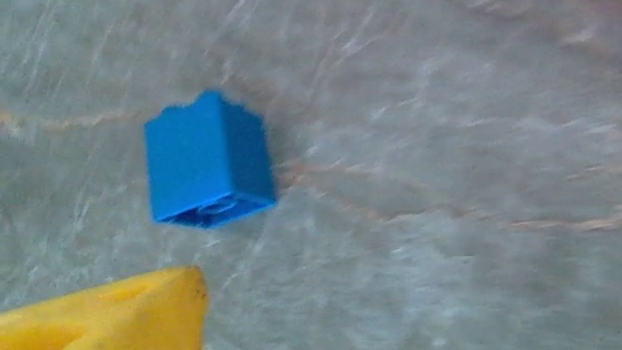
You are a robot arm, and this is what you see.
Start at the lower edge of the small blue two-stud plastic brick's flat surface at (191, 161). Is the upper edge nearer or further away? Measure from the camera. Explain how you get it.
Normal (right, down, forward): (-0.44, -0.18, -0.88)
Result: further away

